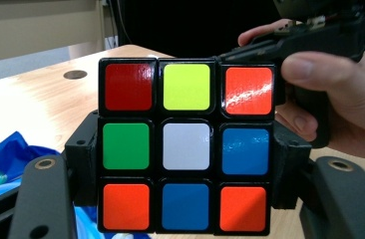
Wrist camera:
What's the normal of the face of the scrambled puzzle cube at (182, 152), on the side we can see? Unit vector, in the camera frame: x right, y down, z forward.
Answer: x=0.12, y=-0.01, z=-0.99
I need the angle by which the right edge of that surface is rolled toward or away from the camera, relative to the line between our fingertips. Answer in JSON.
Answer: {"direction": "toward", "degrees": 1}
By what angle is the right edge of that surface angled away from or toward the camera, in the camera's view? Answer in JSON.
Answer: {"direction": "away", "degrees": 6}
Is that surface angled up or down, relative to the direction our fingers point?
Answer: up
